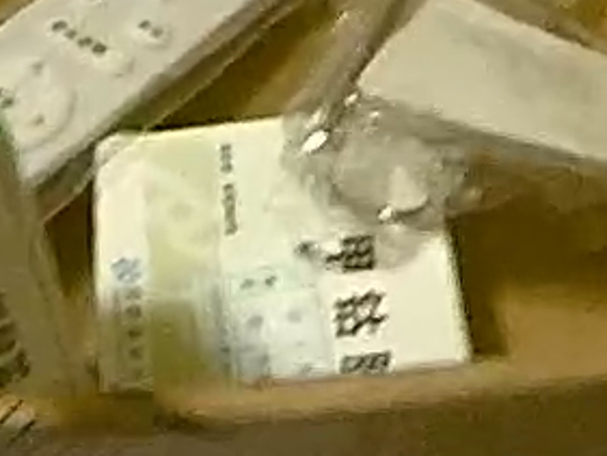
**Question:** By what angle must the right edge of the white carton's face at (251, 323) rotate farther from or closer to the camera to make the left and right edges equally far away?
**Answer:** turn it closer to the camera by 4°

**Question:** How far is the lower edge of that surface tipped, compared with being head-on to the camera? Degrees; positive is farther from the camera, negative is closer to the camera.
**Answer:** -27

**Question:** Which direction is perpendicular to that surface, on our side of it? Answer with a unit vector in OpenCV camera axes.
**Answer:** [0.08, -0.50, -0.86]

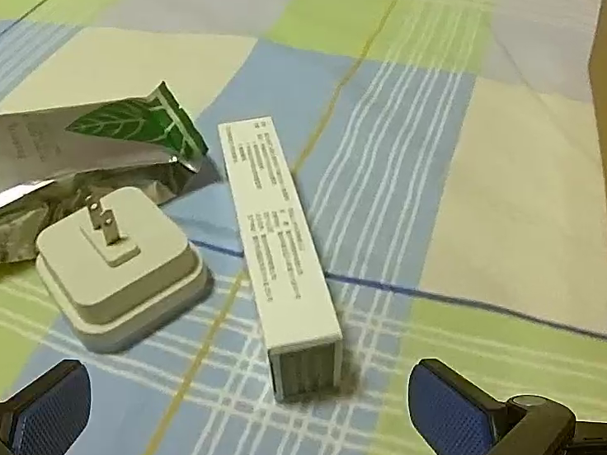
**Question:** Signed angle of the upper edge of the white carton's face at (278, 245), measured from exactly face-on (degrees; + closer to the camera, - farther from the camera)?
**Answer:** -41

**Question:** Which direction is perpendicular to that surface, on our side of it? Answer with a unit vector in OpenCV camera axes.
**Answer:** [-0.01, -0.68, -0.74]

